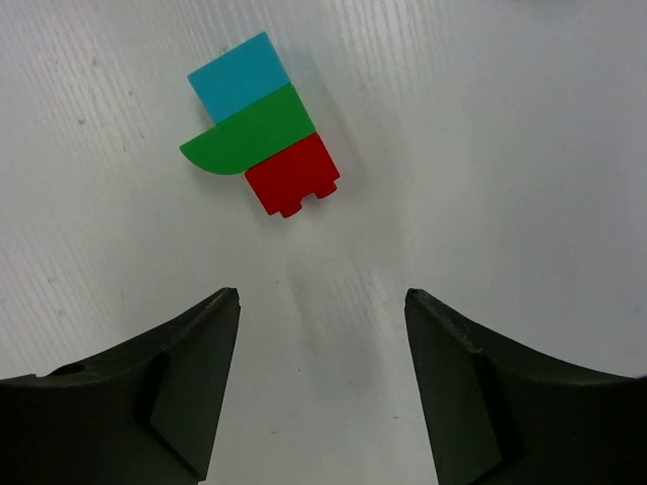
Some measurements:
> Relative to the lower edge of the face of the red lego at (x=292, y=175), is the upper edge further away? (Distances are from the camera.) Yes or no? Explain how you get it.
Normal (right, down, forward): (0.07, 0.32, -0.94)
Result: no
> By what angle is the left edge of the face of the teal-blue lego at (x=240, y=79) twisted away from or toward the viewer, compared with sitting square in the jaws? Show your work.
Normal (right, down, forward): (0.06, 0.28, -0.96)
Line between the fingertips: (1.00, -0.01, -0.01)
Result: 4° toward
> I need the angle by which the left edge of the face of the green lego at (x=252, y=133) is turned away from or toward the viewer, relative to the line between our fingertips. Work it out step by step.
Normal (right, down, forward): (0.06, 0.32, -0.95)
Line between the fingertips: (1.00, -0.01, -0.01)
Result: 4° toward
